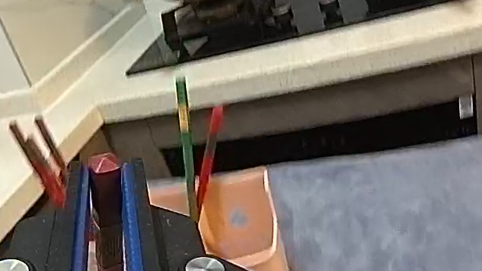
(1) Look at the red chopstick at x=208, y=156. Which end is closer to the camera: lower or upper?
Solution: upper
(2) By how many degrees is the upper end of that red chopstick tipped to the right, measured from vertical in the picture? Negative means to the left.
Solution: 12
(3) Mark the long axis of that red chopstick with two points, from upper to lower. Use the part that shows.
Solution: x=219, y=105 and x=197, y=206
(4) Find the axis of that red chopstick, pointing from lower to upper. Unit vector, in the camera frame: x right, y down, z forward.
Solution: [0.20, -0.96, -0.19]
